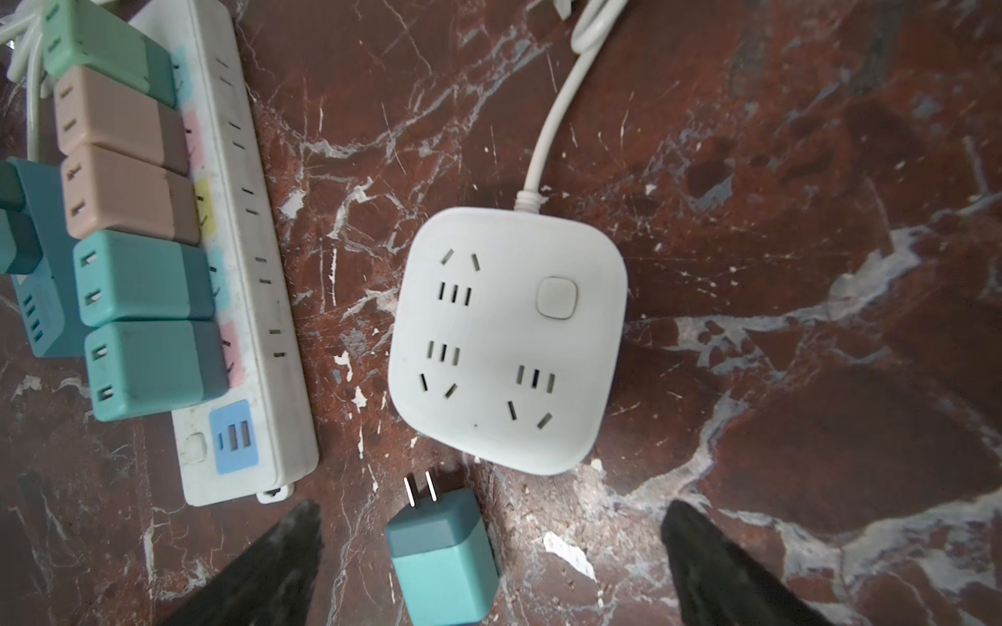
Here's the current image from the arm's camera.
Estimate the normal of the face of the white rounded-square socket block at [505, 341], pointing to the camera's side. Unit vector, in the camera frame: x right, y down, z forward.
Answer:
x=-0.31, y=-0.04, z=-0.95
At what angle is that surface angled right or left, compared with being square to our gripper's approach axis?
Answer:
left by 23 deg
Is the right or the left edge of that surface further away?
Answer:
left
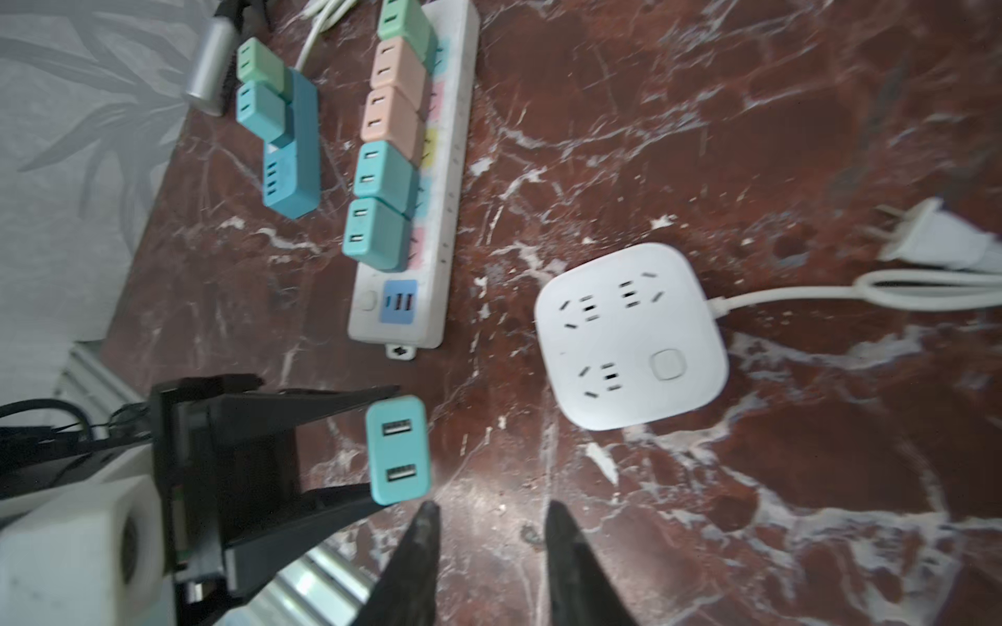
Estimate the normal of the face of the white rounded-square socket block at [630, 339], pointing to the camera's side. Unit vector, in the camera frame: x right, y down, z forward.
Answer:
x=-0.36, y=-0.20, z=-0.91
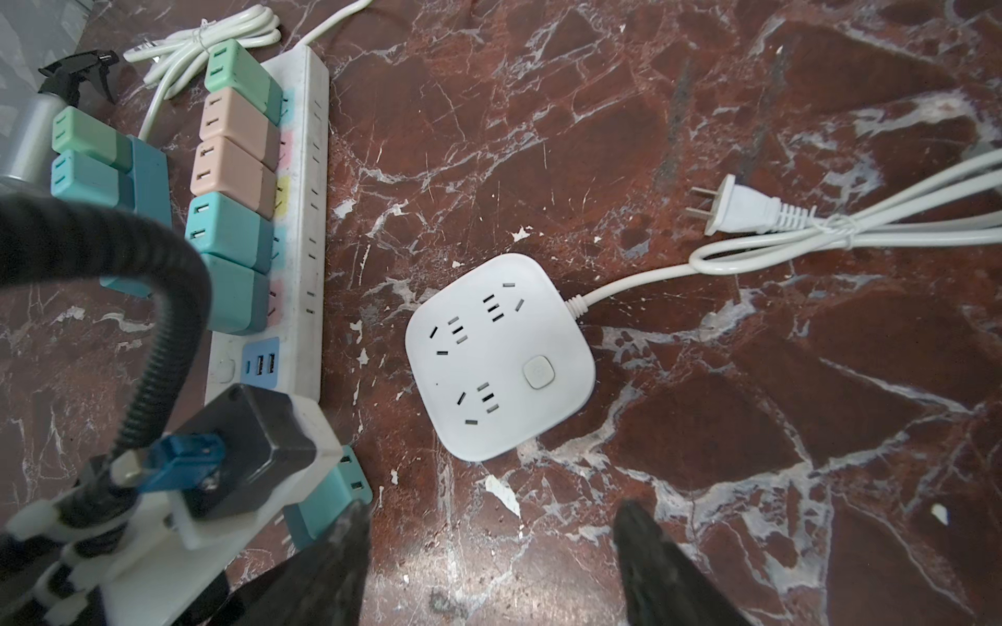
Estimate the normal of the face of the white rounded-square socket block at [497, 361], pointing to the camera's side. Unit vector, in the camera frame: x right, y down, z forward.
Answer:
x=-0.25, y=-0.25, z=-0.94
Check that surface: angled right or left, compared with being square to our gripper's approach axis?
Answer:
left
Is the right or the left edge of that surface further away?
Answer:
left
